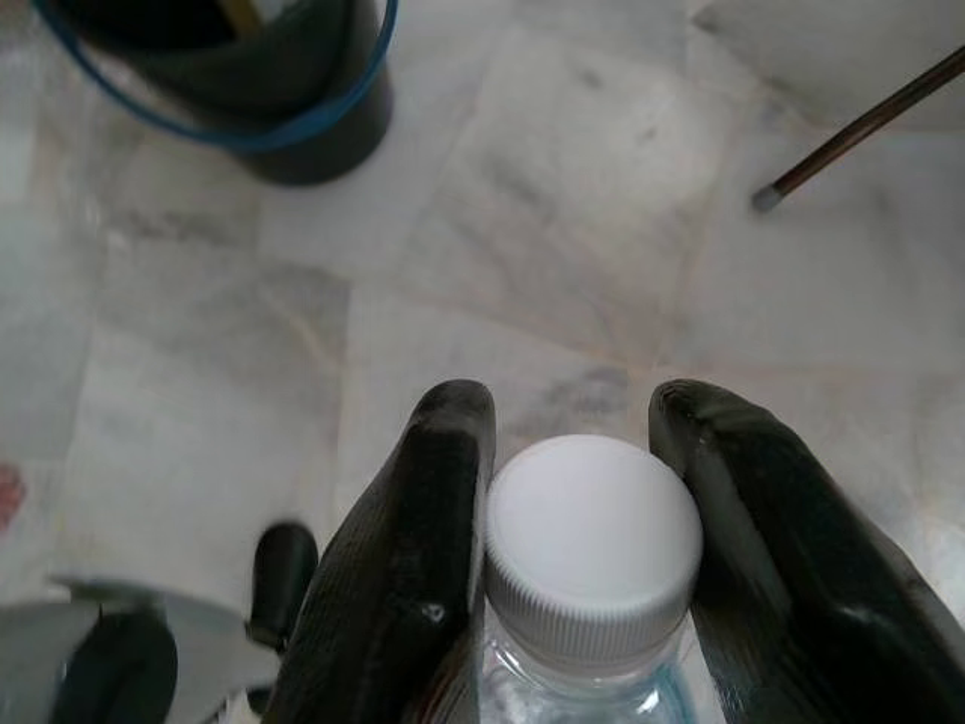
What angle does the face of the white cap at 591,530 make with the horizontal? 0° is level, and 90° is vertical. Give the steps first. Normal (right, down, forward): (-0.04, -0.74, -0.67)
Up: (-0.05, -0.17, -0.98)
Result: 38 degrees.
